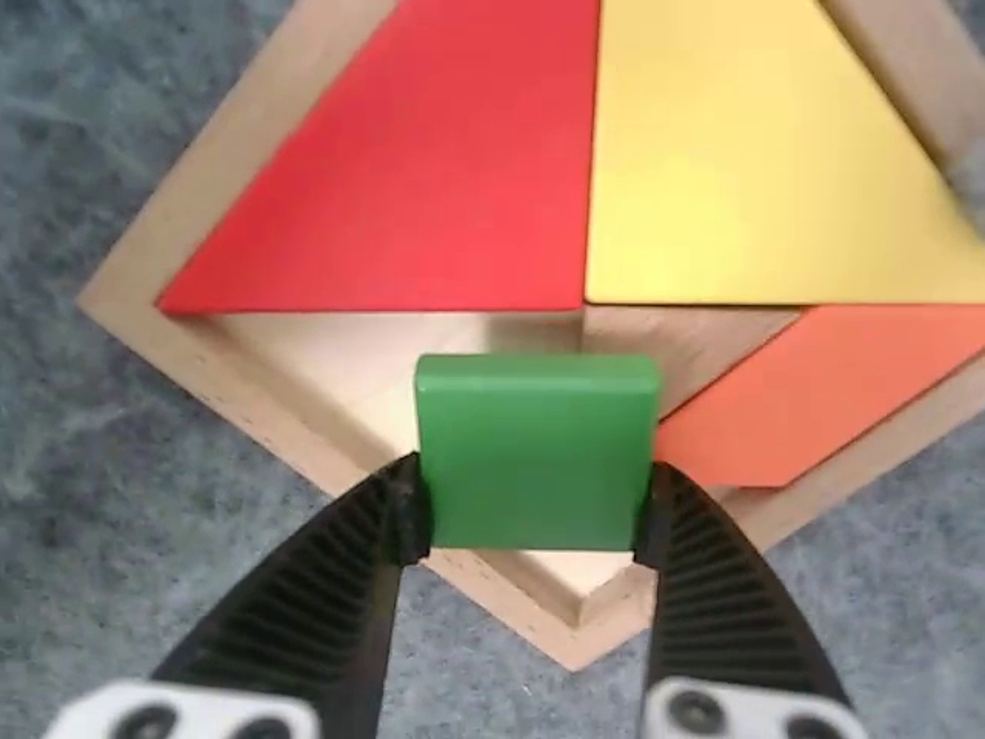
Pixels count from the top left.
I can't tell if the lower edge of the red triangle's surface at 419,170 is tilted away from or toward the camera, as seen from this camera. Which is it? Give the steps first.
Normal (right, down, forward): (-0.04, 0.44, -0.90)
Result: Away from the camera
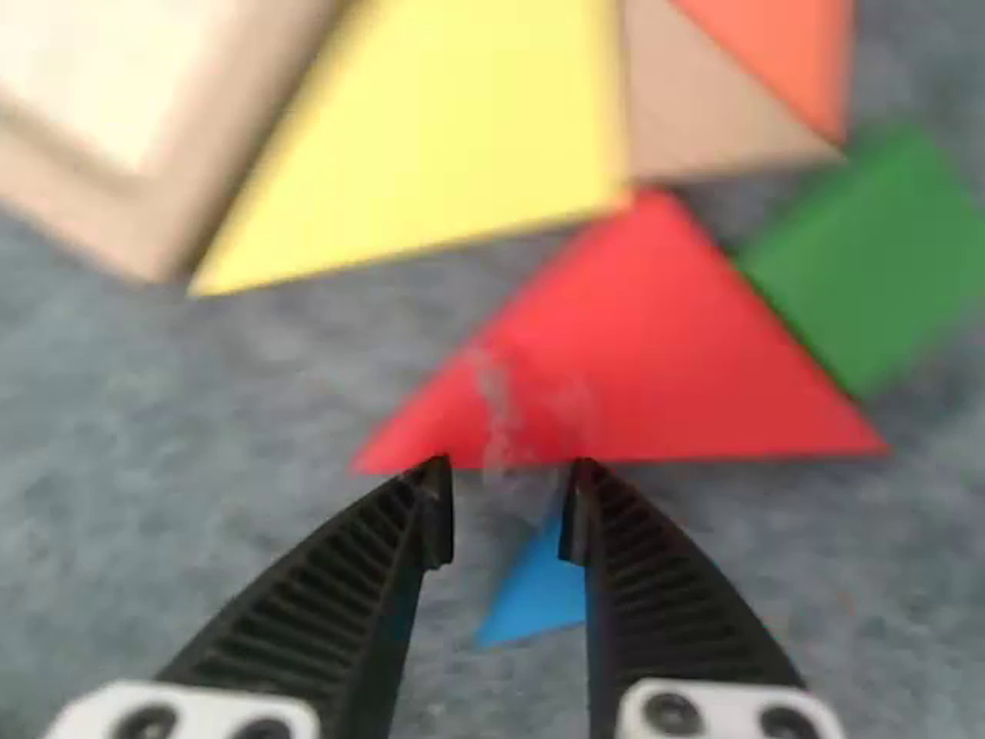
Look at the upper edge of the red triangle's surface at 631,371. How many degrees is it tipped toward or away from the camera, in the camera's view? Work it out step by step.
Normal (right, down, forward): (-0.02, 0.33, -0.95)
Result: 19 degrees toward the camera
